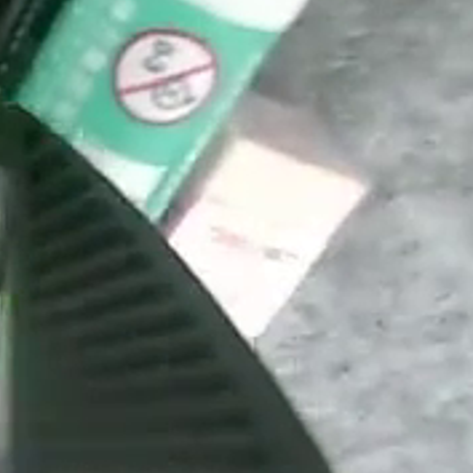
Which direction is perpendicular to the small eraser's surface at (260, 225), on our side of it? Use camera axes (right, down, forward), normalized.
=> [0.35, 0.59, -0.73]
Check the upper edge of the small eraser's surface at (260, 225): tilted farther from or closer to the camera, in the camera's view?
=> Closer to the camera
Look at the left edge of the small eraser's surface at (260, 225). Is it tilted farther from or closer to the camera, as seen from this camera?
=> Closer to the camera
